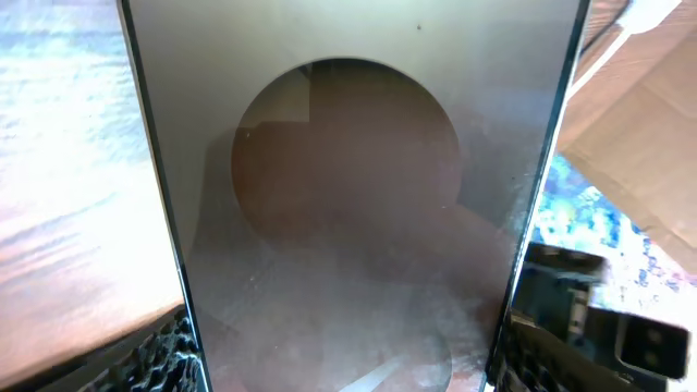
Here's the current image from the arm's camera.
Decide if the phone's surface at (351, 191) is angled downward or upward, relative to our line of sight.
down
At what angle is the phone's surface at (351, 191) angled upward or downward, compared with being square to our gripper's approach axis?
up by 1 degree
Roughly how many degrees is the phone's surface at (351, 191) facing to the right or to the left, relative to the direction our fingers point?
0 degrees
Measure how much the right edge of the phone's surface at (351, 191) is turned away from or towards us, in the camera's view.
0 degrees
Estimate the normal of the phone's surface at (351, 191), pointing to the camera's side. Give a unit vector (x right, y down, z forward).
[0.00, 0.42, -0.91]
